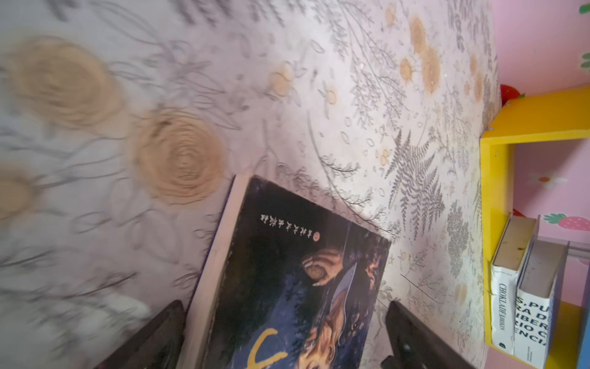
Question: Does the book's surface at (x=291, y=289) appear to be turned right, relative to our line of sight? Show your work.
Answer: Normal (right, down, forward): [0.64, 0.05, -0.77]
Result: yes

